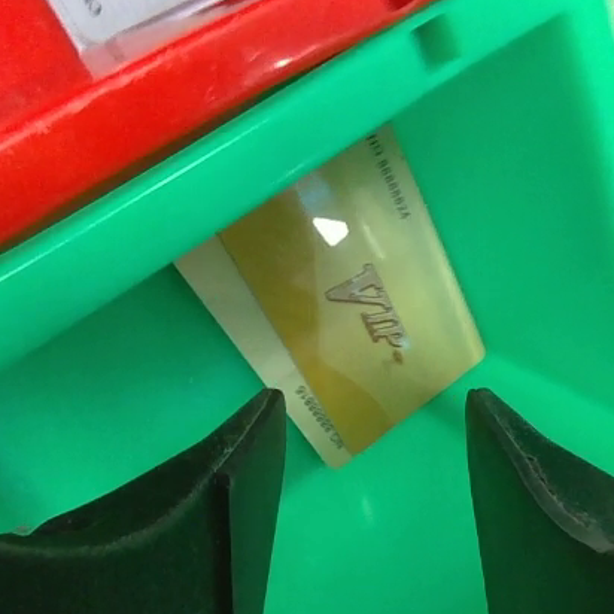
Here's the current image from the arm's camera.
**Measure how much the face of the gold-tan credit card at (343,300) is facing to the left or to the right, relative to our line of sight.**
Right by 25°

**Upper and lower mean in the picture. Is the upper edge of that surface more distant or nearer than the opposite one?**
Nearer

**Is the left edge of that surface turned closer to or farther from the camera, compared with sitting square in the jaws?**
Closer

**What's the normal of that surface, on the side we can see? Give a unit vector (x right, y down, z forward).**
x=0.36, y=0.23, z=-0.90

